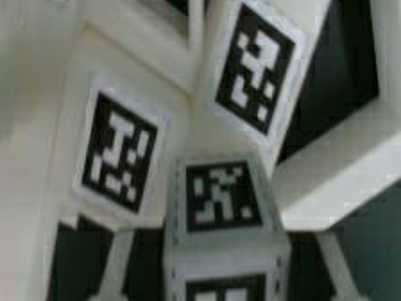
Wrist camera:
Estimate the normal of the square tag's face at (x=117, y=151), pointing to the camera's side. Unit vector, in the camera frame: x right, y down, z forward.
(0.07, 0.44, -0.89)
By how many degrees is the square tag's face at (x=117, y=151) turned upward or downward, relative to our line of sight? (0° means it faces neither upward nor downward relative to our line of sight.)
27° down
